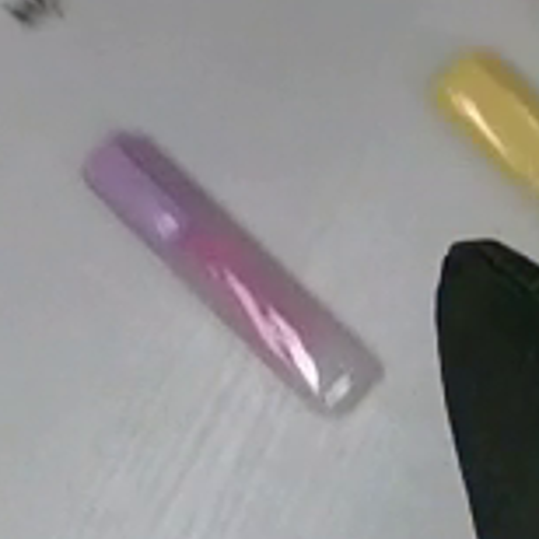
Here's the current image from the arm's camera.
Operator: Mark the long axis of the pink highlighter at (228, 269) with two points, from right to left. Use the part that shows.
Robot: (361, 399) and (99, 145)
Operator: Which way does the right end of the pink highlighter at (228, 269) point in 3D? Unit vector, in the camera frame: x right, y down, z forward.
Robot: x=0.71, y=0.68, z=-0.20
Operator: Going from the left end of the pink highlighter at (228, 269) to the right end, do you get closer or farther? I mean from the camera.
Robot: closer
